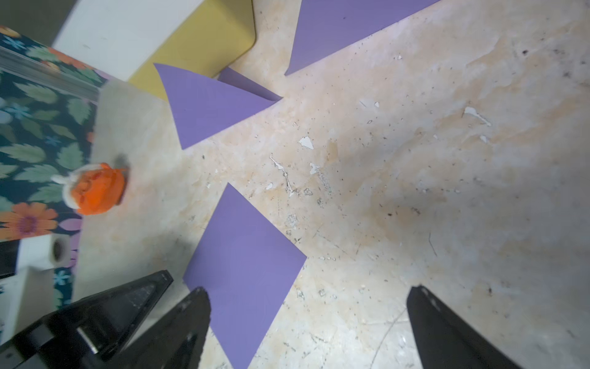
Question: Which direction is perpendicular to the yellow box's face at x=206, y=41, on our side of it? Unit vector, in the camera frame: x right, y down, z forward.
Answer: (0.12, 0.97, -0.23)

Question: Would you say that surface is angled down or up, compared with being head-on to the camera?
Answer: Down

